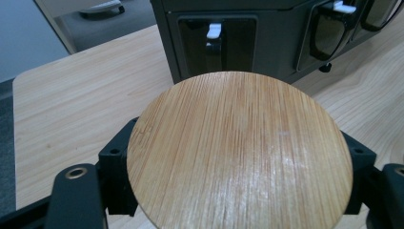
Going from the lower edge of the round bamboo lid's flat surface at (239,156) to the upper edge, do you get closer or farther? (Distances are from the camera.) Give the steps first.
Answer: Normal (right, down, forward): x=-0.04, y=-0.66, z=-0.75
Result: Farther.
